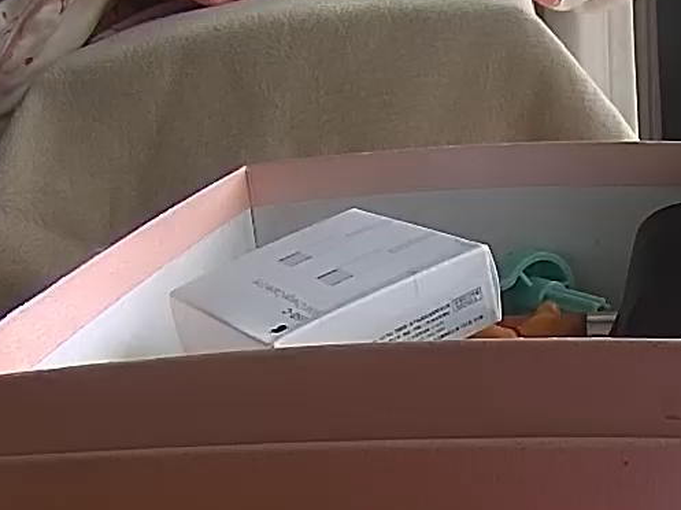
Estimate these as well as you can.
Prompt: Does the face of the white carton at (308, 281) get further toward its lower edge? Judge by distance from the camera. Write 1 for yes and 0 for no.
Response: 0

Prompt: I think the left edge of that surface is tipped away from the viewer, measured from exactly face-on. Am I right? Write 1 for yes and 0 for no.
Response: 1

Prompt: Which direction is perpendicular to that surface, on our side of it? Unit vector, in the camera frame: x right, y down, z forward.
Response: (-0.21, -0.91, -0.36)

